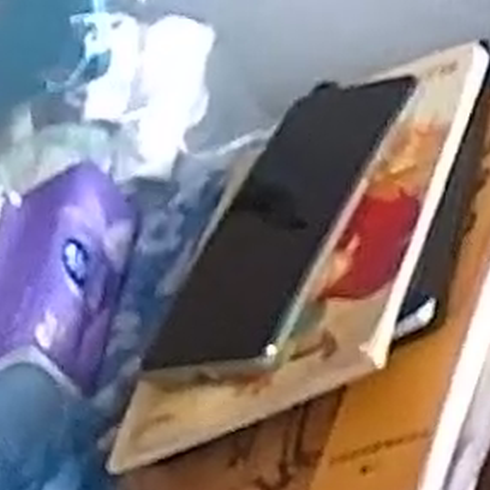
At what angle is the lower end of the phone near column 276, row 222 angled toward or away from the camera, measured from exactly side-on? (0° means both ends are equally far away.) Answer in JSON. {"direction": "toward", "degrees": 37}
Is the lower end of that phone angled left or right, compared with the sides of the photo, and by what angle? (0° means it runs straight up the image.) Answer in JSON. {"direction": "left", "degrees": 30}
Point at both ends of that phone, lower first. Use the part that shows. column 183, row 396 and column 381, row 55
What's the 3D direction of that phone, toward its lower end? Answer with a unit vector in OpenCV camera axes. [-0.42, 0.70, -0.57]
